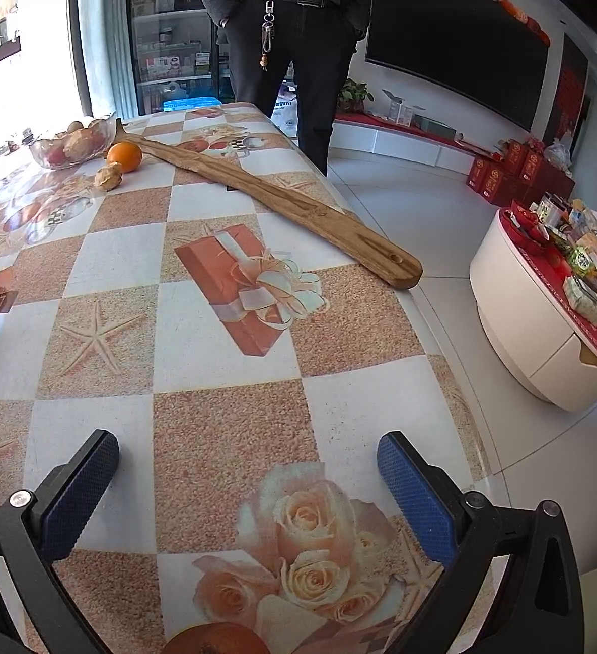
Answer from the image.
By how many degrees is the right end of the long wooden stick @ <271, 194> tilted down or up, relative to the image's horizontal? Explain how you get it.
Ends: right <418, 280>; left <111, 135>
Result: 25 degrees down

